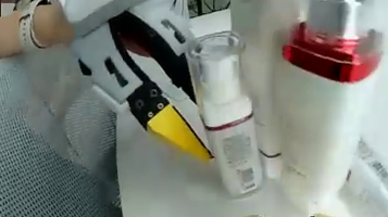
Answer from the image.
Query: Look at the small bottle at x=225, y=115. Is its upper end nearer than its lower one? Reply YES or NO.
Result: YES
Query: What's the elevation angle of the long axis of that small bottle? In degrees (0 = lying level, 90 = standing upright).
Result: 85°
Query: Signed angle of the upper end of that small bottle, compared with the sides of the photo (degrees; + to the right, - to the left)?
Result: -14
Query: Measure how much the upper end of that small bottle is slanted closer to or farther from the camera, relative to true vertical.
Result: 5° farther from the camera
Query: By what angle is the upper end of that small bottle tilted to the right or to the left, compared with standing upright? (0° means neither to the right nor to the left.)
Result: 0°
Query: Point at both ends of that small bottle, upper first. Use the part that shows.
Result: x=208, y=34 and x=247, y=194
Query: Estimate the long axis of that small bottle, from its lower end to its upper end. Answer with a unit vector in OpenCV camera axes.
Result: [-0.27, -0.80, -0.53]
